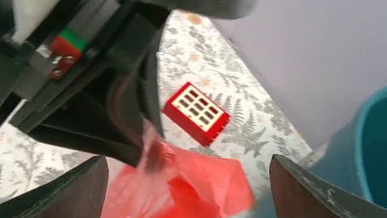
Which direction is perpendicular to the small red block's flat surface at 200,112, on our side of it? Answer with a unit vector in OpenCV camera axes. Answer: [0.30, -0.49, -0.82]
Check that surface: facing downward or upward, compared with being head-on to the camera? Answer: up
